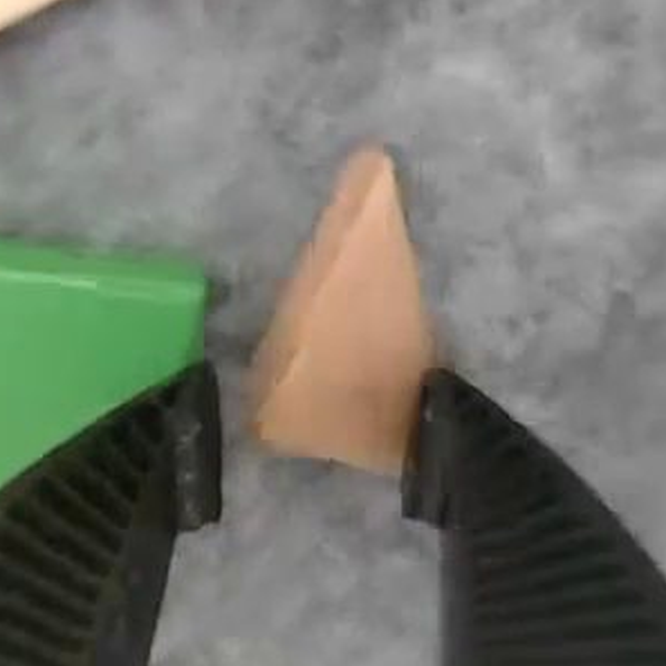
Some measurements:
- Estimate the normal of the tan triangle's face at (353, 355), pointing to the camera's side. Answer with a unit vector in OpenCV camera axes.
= (0.37, 0.50, -0.78)
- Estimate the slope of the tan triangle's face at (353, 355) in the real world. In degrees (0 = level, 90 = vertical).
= 17 deg
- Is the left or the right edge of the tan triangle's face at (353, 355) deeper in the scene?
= right
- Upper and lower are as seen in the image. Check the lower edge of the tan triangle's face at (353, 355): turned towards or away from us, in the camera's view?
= away
